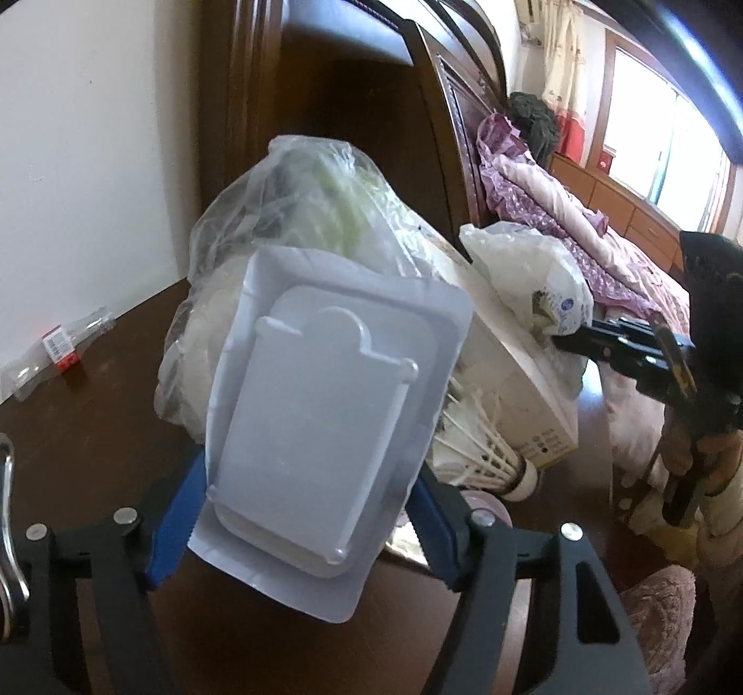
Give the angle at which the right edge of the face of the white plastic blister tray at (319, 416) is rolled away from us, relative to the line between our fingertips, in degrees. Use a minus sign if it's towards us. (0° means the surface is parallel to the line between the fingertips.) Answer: -20
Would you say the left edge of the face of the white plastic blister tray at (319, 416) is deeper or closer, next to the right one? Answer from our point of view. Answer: Deeper
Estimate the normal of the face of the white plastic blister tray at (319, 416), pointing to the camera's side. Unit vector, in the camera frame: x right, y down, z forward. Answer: (-0.12, -0.18, -0.98)
